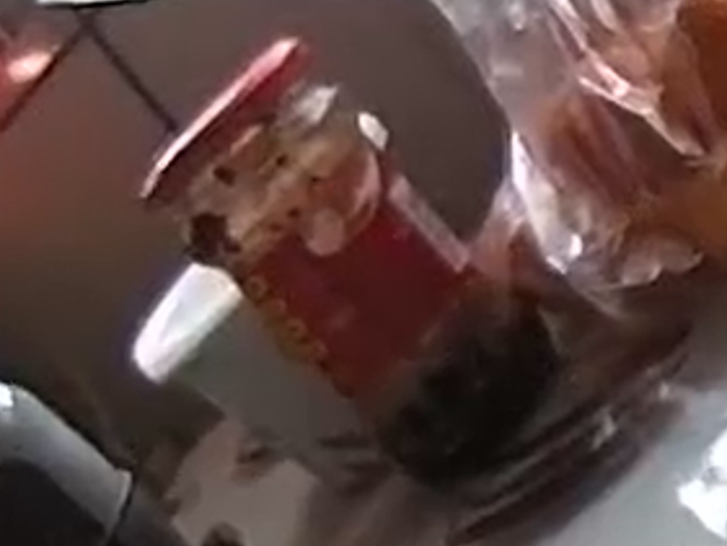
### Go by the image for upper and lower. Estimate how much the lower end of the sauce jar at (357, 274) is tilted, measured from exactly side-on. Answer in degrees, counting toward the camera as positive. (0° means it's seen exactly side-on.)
-13

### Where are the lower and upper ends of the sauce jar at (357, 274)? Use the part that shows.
(509, 447) and (211, 99)

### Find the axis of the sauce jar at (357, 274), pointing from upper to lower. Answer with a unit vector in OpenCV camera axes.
x=0.66, y=0.72, z=0.22

